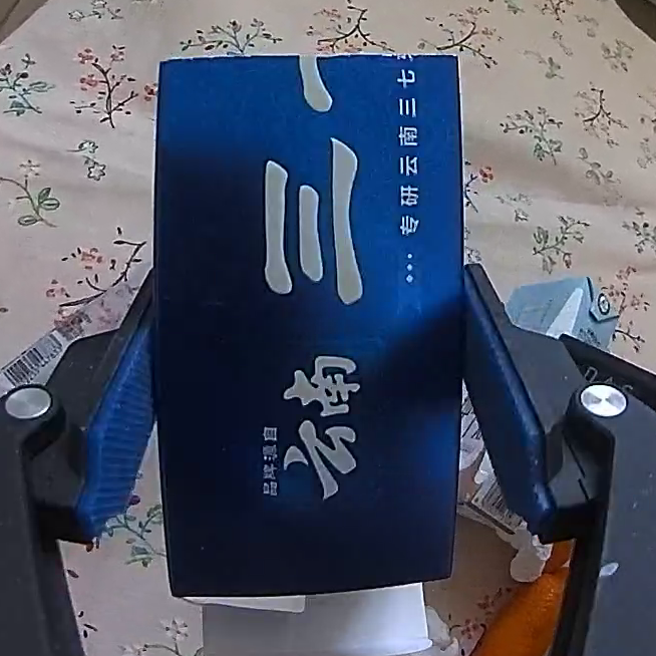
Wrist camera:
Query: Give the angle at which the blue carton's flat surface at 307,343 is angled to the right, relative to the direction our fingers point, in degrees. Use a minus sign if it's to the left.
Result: 3
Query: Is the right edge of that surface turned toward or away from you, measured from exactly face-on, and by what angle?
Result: 3° away
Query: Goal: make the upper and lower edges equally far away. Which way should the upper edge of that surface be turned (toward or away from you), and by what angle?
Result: turn it 8° away from me
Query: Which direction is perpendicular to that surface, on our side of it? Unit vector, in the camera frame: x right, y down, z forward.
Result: [0.08, 0.11, -0.99]
